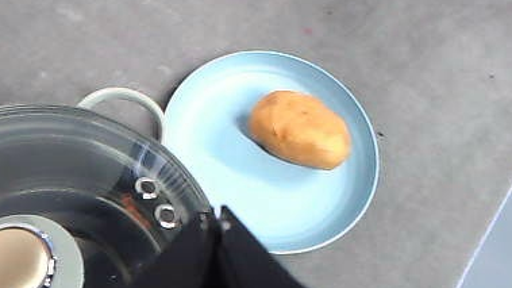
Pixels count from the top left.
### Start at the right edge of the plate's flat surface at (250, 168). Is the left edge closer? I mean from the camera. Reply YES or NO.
YES

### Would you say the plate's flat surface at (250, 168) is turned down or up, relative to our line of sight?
Up

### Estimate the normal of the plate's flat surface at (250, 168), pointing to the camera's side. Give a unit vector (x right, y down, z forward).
(0.17, -0.41, -0.90)

